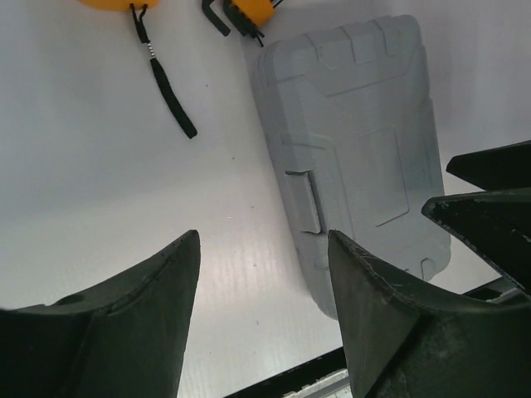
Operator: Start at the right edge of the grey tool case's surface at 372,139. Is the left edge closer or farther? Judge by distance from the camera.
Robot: closer
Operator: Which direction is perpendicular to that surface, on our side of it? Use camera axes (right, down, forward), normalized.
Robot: (0.39, 0.12, -0.91)
